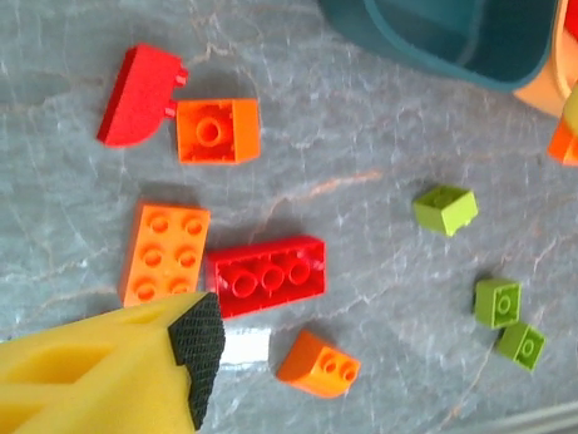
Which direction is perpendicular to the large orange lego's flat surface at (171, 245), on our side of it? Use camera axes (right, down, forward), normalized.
(0.40, 0.18, -0.90)
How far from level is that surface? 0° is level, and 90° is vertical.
2 degrees
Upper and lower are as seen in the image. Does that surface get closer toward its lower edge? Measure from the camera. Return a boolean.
false
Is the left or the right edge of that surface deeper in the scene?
right
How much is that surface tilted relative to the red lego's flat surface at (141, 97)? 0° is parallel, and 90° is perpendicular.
1 degree
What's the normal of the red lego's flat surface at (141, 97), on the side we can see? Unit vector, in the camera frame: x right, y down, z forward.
(0.40, 0.20, -0.90)
